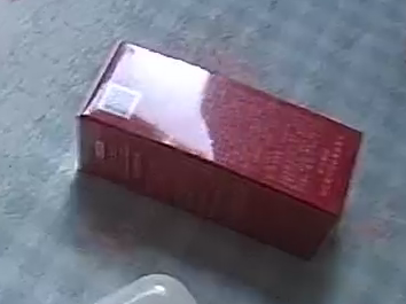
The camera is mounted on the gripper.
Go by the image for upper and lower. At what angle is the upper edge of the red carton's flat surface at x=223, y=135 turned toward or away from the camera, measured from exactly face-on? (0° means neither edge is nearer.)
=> away by 31°
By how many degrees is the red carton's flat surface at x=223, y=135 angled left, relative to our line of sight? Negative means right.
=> -11
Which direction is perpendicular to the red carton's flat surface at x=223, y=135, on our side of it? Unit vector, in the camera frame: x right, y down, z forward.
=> [0.14, -0.49, -0.86]
